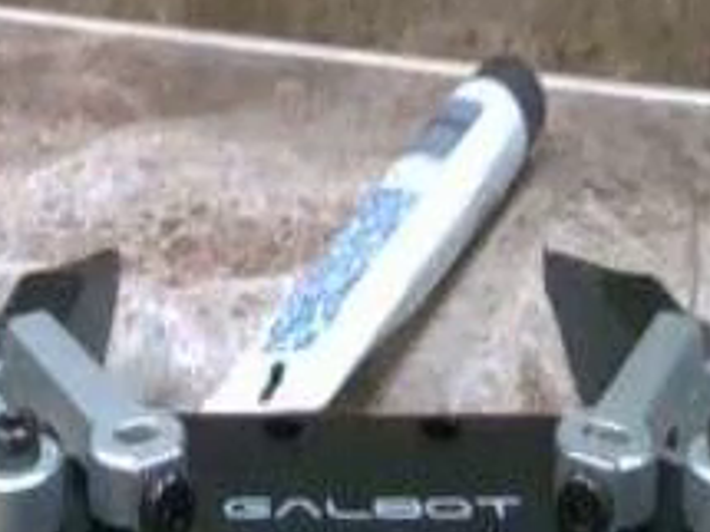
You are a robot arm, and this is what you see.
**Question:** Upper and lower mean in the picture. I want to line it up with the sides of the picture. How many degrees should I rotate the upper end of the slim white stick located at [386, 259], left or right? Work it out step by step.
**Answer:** Ends: upper [537, 77]; lower [231, 446]
Result: turn it left by 40 degrees

